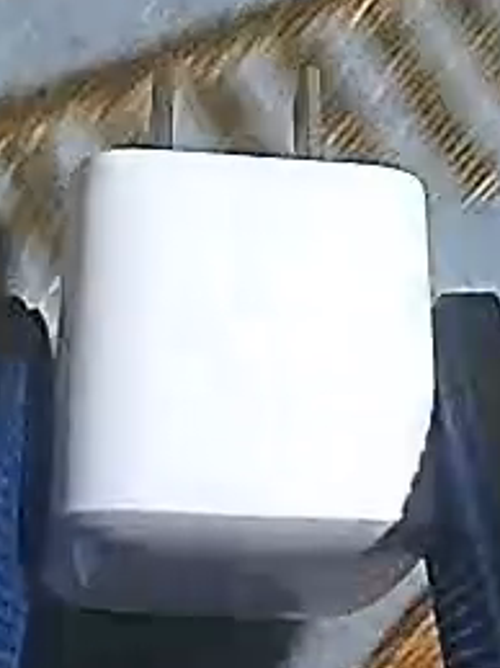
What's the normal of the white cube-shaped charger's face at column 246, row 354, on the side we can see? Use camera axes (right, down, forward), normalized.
[0.15, -0.34, -0.93]
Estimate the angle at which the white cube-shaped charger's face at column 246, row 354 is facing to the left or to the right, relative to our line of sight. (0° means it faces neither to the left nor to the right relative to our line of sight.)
9° right.
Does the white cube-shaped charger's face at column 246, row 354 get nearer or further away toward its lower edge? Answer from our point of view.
Nearer.
